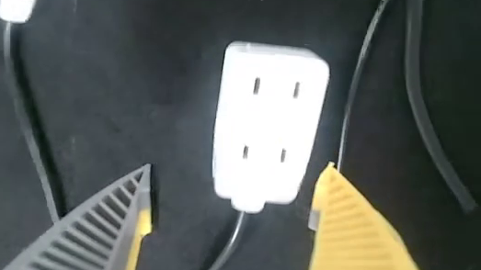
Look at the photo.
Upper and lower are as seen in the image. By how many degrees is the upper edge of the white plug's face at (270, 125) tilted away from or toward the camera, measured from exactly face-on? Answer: 24 deg toward.
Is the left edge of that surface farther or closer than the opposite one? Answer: Closer.
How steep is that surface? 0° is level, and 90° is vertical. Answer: 1 deg.
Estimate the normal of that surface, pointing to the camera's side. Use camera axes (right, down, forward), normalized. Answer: x=0.08, y=0.43, z=-0.90
